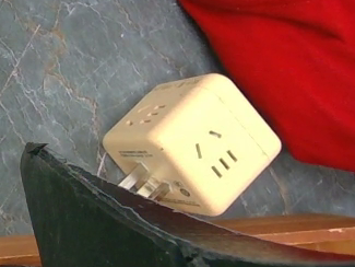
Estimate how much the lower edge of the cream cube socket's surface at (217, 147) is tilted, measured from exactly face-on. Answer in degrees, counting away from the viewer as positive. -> -3
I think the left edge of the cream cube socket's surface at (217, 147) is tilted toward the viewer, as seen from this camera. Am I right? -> yes
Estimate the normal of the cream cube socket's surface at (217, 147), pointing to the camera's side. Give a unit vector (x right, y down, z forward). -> [0.61, -0.06, -0.79]
